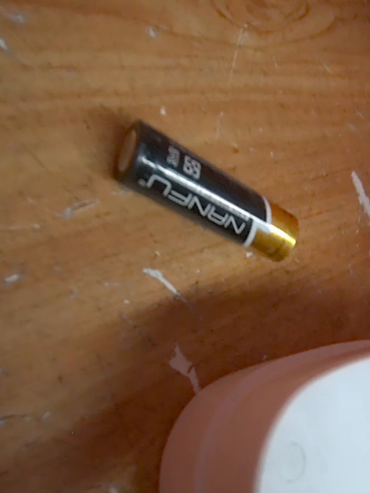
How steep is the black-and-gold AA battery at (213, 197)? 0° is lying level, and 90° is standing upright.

0 deg

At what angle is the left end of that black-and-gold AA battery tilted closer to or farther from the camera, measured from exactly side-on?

25 deg closer

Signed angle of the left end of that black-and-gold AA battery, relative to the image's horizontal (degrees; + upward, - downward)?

31

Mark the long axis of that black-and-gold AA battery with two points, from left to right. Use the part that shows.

(122, 143) and (294, 245)

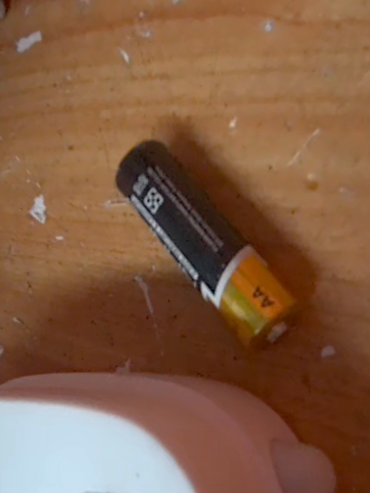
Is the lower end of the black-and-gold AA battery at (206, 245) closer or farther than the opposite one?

closer

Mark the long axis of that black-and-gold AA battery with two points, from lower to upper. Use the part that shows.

(280, 336) and (129, 151)

